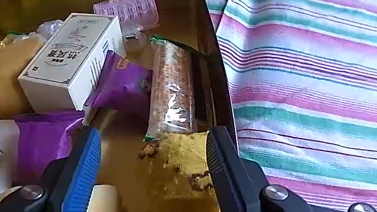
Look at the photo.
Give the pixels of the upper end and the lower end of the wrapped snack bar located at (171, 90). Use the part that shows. (171, 39) and (171, 141)
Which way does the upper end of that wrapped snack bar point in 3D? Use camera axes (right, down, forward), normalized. (-0.03, -0.80, 0.60)
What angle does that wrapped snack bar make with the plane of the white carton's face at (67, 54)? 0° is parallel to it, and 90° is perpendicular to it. 4°
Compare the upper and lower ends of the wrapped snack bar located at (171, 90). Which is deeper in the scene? upper
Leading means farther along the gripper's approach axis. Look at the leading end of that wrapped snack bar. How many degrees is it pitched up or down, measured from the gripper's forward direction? 28° up
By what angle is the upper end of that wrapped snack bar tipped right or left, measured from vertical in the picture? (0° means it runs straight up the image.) 0°
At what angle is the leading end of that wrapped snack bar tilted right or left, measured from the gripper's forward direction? 3° right
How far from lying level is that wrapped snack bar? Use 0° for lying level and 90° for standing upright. 1°
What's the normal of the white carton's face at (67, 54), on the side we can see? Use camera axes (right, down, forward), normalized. (-0.04, -0.65, -0.76)
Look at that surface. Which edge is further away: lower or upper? upper
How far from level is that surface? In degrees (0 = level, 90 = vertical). 5°
